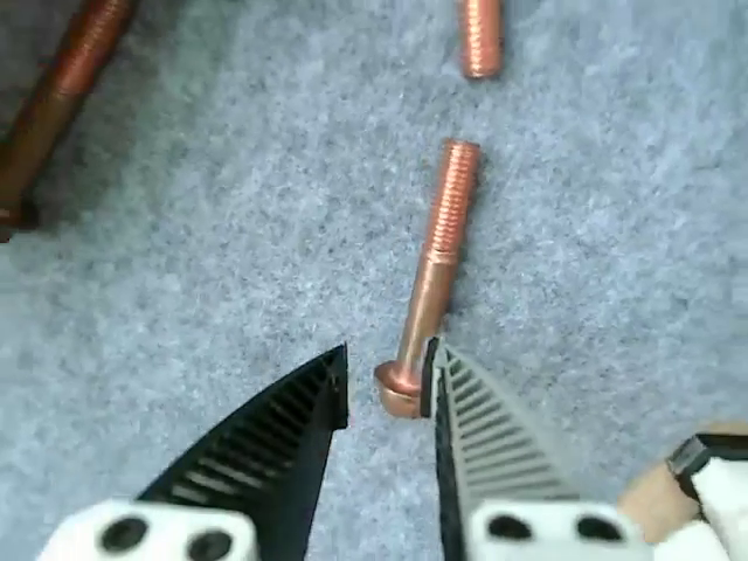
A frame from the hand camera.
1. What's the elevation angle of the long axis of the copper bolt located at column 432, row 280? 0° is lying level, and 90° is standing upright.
1 deg
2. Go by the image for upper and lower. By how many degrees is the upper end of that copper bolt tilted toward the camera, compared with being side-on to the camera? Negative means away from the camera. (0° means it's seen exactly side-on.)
22
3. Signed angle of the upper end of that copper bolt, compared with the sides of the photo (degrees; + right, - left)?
16
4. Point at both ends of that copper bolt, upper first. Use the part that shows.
column 472, row 143 and column 392, row 414
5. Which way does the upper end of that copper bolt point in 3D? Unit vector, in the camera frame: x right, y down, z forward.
(0.22, -0.90, -0.38)
